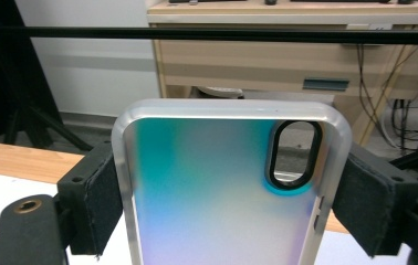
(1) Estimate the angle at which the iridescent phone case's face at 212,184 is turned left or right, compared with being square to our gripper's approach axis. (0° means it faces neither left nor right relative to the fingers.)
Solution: 2 deg right
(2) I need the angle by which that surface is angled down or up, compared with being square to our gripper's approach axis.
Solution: 6 deg down
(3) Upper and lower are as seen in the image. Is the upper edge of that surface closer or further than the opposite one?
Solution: closer
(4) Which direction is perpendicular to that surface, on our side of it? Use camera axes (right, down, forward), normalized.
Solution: x=0.07, y=0.41, z=-0.91
